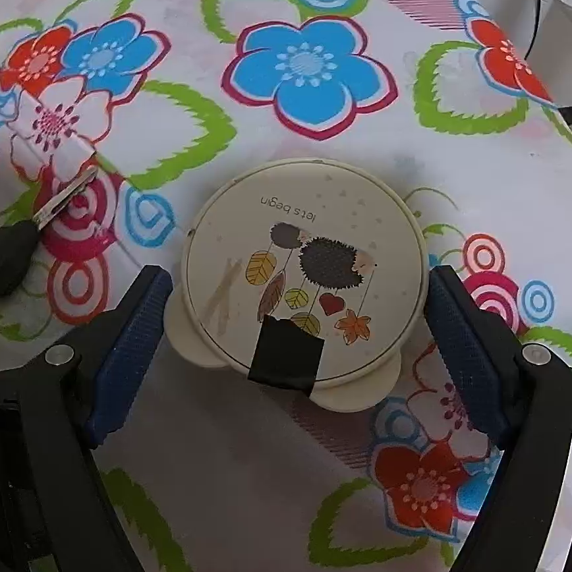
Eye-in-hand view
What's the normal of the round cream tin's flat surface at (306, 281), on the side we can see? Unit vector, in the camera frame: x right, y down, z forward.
x=-0.05, y=-0.29, z=-0.96
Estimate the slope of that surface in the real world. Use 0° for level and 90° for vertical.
1°
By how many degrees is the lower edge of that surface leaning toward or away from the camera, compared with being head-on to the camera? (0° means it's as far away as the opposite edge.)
Toward by 18°
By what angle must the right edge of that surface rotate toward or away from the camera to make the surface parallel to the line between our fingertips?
Turn it away from the camera by 1°
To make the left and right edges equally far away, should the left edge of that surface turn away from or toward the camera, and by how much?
0°
